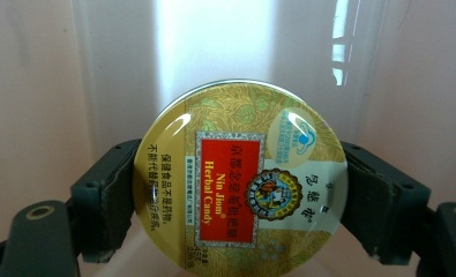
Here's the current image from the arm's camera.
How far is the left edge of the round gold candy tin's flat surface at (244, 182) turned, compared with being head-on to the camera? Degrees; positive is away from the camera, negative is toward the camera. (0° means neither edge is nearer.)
-6
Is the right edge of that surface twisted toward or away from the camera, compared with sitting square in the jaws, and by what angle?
2° toward
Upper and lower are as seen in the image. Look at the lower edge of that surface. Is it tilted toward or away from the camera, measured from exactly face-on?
away
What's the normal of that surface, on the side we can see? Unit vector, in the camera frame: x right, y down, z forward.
(0.04, 0.20, -0.98)
